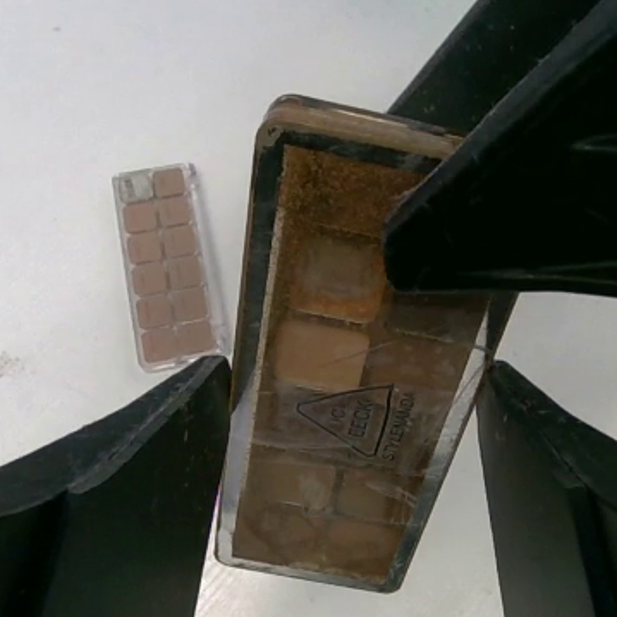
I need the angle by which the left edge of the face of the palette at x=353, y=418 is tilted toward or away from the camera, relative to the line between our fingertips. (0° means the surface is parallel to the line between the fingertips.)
away by 1 degree

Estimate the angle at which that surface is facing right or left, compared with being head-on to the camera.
left by 4 degrees

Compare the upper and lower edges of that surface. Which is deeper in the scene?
lower

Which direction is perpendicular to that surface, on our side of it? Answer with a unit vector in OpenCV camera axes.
(-0.11, 0.46, -0.88)

